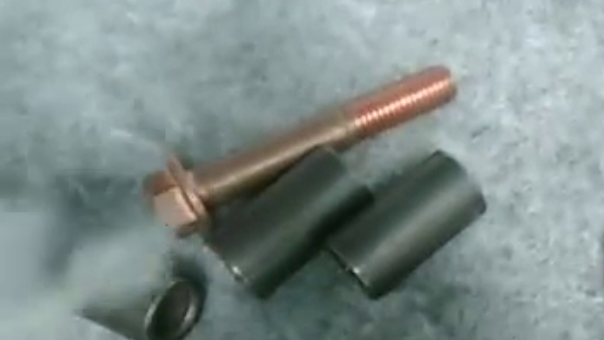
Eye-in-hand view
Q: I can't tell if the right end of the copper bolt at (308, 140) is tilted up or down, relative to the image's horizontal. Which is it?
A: Up
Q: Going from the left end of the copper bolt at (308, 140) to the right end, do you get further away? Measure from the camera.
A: Yes
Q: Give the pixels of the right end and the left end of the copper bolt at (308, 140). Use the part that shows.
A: (451, 76) and (154, 210)
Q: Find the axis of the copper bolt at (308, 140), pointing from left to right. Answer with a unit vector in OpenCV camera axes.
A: x=0.89, y=-0.45, z=0.11
